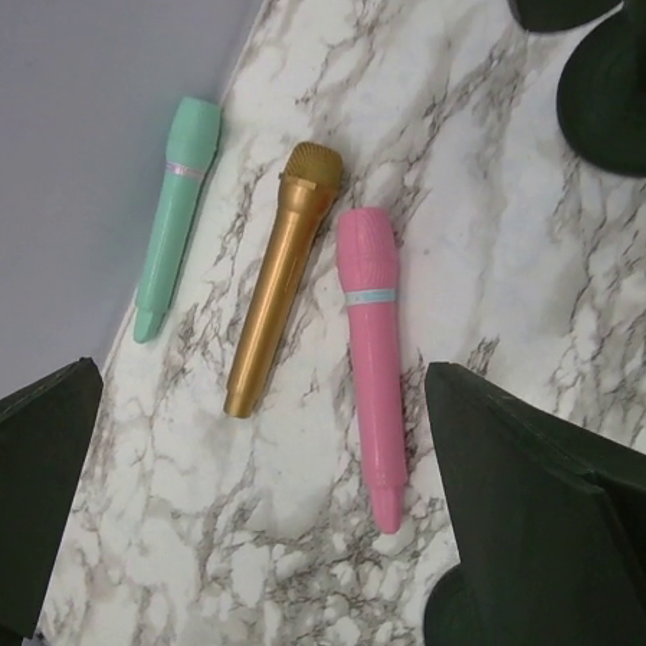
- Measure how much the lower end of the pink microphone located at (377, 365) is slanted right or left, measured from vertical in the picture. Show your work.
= Ends: lower (388, 533); upper (366, 207)
Result: 4° right
